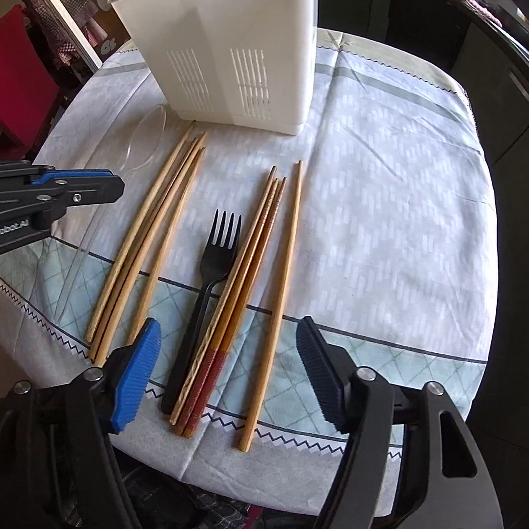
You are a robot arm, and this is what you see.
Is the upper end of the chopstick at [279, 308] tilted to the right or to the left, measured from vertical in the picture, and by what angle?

To the right by 12°.

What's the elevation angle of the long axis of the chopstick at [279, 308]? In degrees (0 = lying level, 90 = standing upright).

1°.

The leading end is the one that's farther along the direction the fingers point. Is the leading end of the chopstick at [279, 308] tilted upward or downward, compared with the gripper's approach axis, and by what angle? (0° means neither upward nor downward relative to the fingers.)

Upward by 63°.

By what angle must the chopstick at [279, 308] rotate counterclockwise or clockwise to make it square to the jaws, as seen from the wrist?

Turn it counterclockwise by 14°.

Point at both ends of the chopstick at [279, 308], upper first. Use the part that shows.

[301, 161] and [242, 451]

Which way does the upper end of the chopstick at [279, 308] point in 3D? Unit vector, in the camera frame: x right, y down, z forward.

(0.19, -0.96, 0.22)

